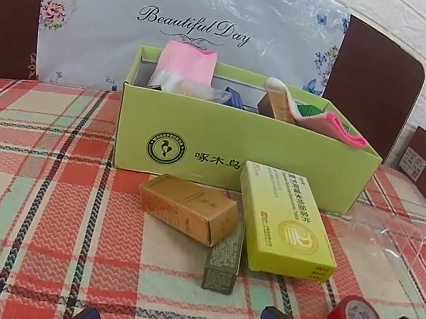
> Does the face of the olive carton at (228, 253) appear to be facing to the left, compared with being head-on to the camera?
no
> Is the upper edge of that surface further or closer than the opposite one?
further
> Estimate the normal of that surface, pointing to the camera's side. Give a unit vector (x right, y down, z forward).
(0.18, -0.86, -0.48)
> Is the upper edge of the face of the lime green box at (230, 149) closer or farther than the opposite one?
closer
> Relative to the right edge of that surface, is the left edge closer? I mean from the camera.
yes
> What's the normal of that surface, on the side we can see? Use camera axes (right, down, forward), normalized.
(0.10, 0.55, -0.83)
